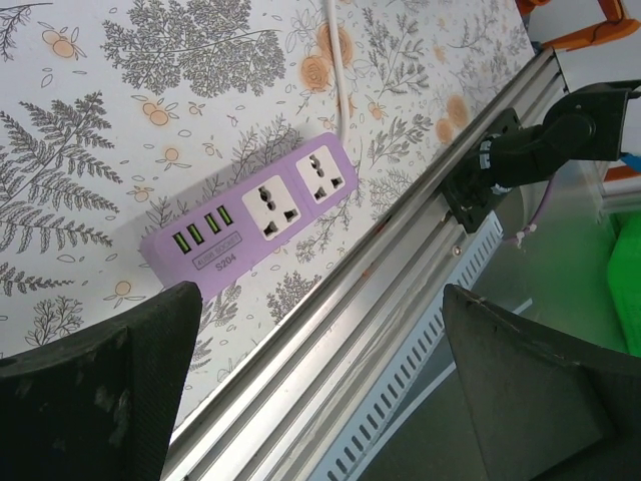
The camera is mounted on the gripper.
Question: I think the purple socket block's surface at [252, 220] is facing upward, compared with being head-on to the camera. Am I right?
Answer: Yep

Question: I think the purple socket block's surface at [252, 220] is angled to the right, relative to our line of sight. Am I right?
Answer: Yep

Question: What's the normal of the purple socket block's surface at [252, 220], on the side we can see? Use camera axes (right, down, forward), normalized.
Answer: x=0.59, y=-0.09, z=-0.80

